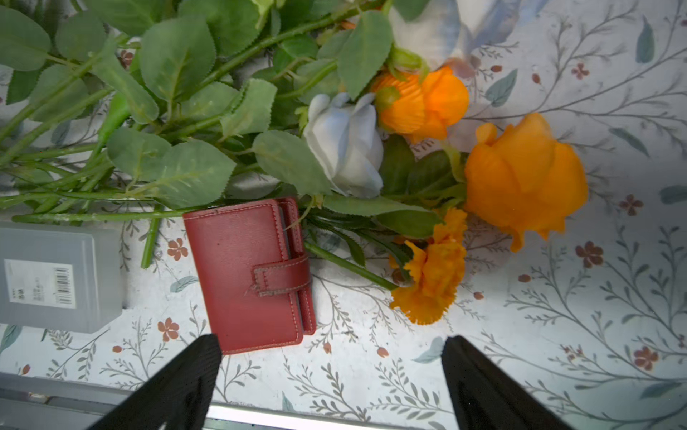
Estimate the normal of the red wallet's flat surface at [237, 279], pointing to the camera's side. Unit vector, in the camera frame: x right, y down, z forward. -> (0.02, 0.19, -0.98)
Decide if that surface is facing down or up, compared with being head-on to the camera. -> down
